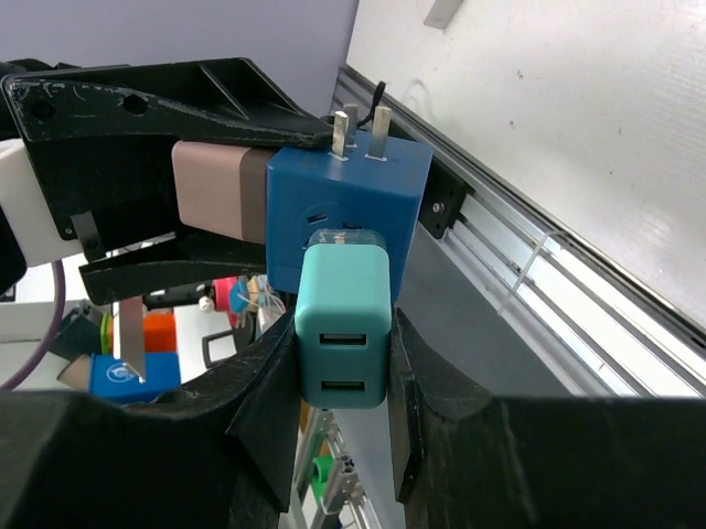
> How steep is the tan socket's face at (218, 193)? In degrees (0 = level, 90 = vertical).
53 deg
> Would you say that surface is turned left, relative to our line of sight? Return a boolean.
True
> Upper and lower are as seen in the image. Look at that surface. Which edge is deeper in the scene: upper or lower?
Lower
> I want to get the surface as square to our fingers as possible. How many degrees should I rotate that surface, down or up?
Turn it 16 deg down
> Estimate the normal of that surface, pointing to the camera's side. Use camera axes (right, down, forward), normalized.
[-0.29, 0.55, -0.79]
